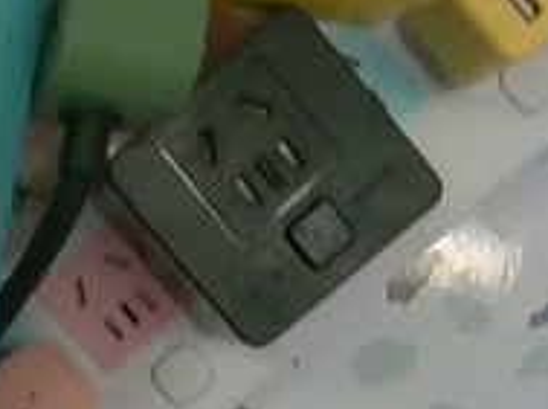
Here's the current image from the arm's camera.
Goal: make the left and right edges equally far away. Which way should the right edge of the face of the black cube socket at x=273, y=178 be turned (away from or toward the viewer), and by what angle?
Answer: Turn it 12 deg toward the viewer.
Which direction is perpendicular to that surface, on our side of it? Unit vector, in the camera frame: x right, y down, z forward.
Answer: x=0.21, y=-0.07, z=-0.97
